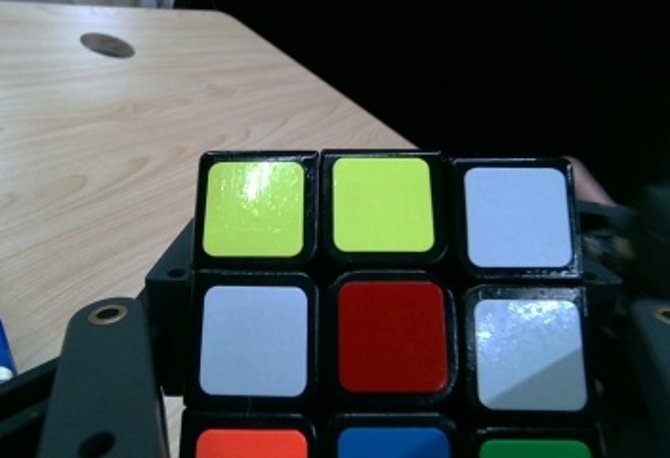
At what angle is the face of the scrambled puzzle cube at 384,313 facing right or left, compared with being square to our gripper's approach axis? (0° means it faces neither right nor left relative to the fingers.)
Left by 4 degrees
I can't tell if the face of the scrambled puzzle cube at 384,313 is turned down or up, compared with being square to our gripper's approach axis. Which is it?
Up
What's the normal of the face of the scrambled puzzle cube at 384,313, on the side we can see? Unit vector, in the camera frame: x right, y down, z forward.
(-0.02, -0.15, -0.99)
